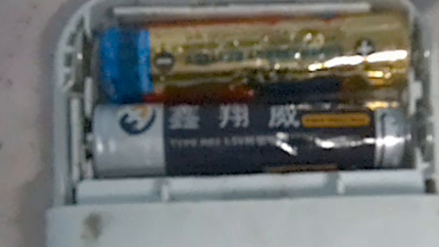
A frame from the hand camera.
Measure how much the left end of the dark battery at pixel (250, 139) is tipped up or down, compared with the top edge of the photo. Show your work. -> Ends: left (91, 140); right (408, 138)
Result: 0 degrees
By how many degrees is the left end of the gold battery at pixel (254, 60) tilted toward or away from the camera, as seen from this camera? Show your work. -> Ends: left (97, 66); right (411, 55)
Axis, right to left (right, down, forward): (-1.00, 0.04, 0.01)
Result: 3 degrees toward
